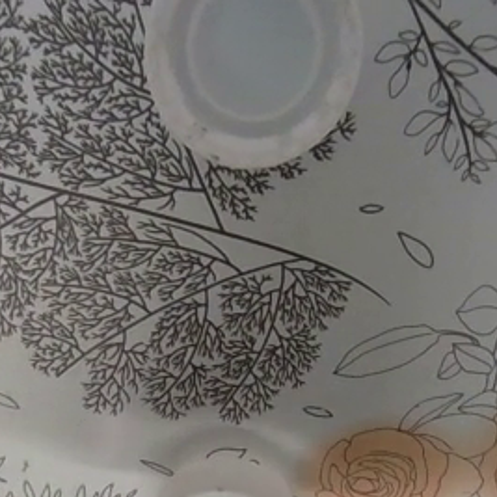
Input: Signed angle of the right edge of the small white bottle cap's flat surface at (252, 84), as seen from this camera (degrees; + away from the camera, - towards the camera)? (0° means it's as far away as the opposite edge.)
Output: -2
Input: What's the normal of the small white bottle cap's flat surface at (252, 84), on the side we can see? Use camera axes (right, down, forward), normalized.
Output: (-0.03, 0.31, -0.95)
